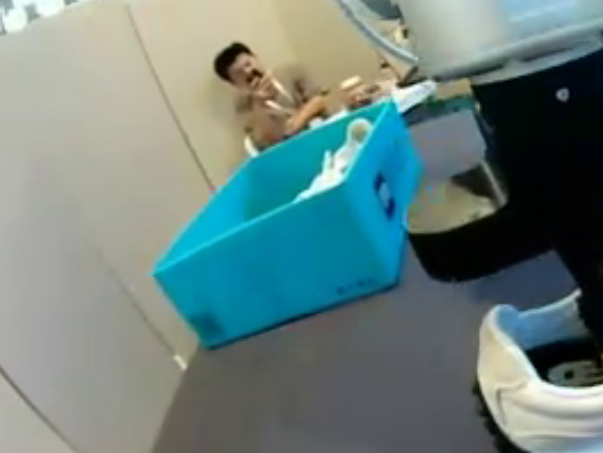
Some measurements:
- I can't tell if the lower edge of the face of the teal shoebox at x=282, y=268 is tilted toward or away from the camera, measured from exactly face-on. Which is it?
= Away from the camera.
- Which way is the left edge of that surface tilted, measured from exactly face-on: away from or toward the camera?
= Away from the camera.
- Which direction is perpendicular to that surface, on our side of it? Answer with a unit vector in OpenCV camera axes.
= x=-0.25, y=0.50, z=-0.83
